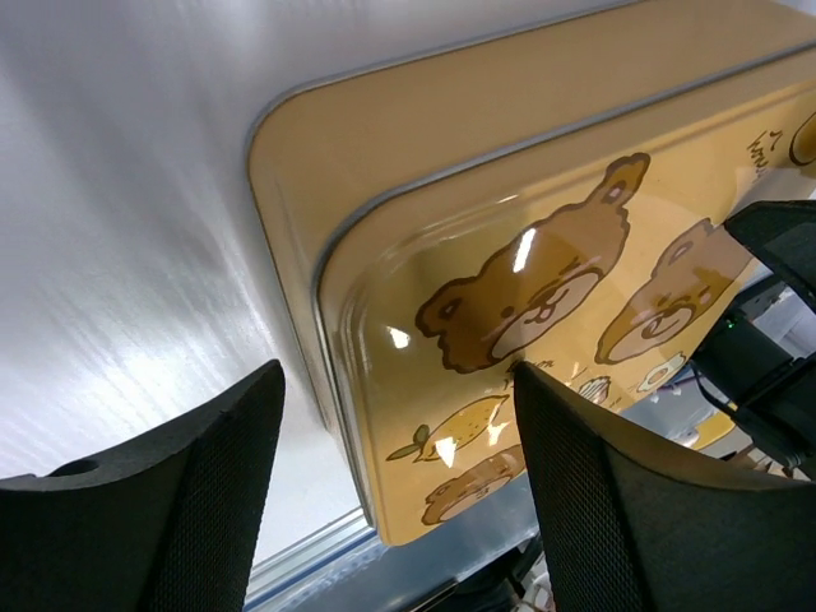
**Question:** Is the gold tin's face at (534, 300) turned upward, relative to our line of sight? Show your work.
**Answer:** Normal (right, down, forward): x=0.48, y=0.65, z=-0.59
Result: no

